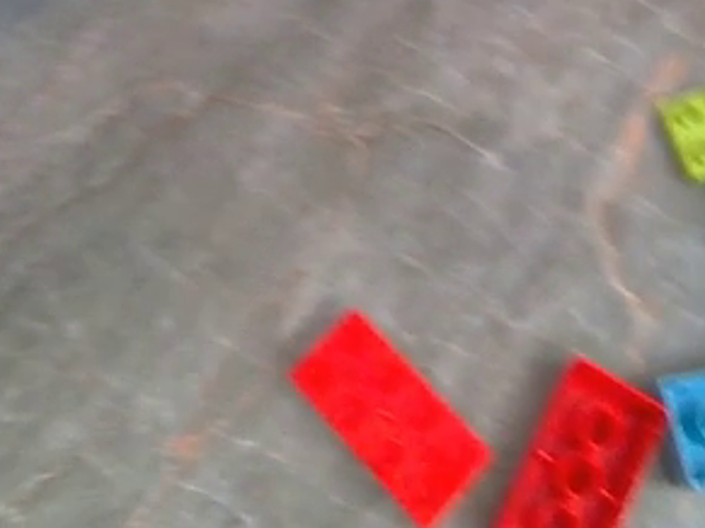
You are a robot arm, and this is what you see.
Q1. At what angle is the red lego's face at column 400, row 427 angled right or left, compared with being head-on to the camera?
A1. right by 3°

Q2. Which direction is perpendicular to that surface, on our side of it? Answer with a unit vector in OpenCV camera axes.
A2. (0.00, -0.19, -0.98)

